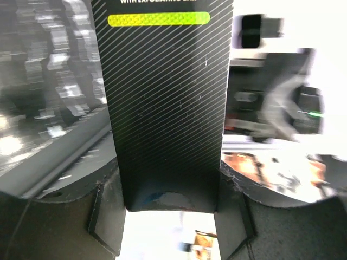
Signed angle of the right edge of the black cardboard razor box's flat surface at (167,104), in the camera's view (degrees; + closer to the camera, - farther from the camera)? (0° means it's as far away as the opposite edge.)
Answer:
4
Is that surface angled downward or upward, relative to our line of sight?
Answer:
Down.
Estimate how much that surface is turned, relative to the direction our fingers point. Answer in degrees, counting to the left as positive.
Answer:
2
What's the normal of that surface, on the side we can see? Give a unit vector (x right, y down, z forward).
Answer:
(-0.04, 0.39, -0.92)
